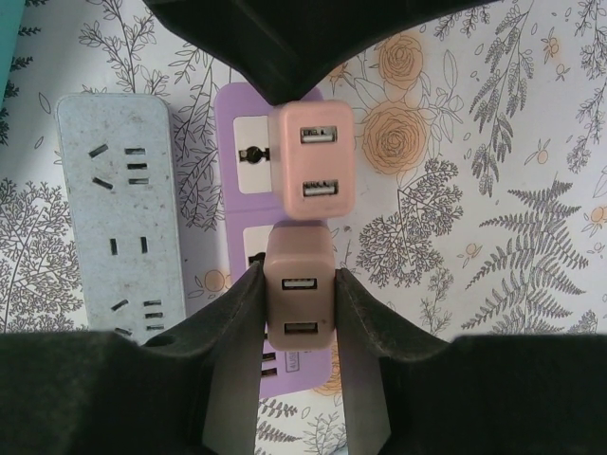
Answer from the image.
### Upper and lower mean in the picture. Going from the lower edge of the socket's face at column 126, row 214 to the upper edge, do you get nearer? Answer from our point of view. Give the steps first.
Normal (right, down, forward): x=0.22, y=0.24, z=-0.95
Result: yes

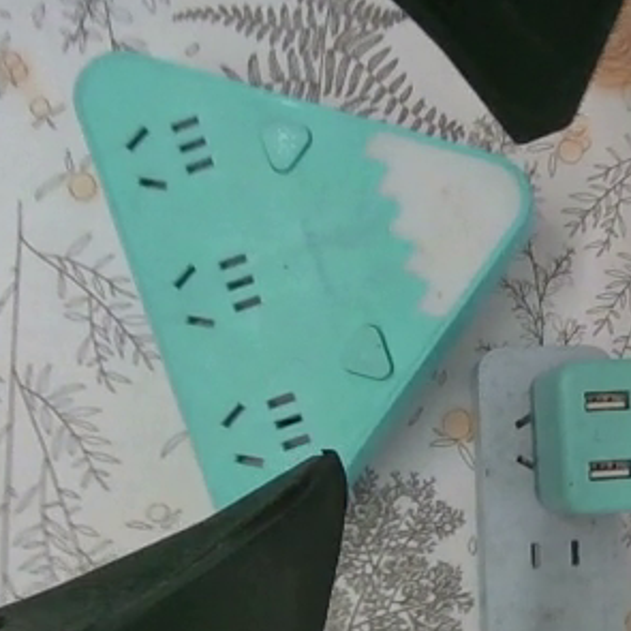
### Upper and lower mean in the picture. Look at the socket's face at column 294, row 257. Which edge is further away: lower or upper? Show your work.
Normal (right, down, forward): x=-0.23, y=-0.07, z=-0.97
Result: upper

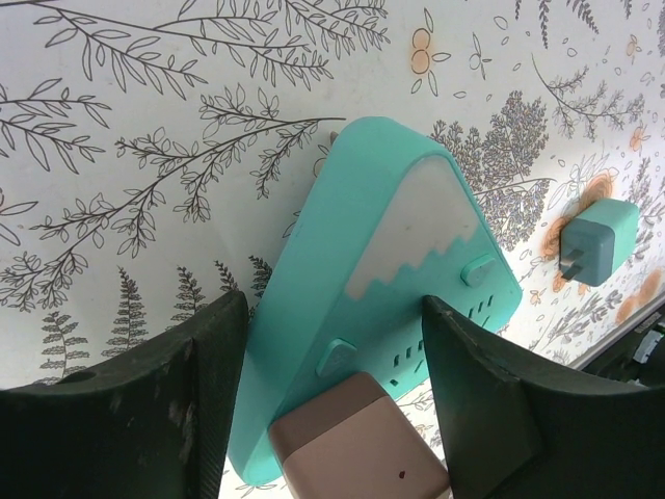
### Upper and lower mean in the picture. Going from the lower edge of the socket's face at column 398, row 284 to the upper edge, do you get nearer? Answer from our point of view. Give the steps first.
Normal (right, down, forward): x=0.54, y=0.48, z=-0.69
Result: yes

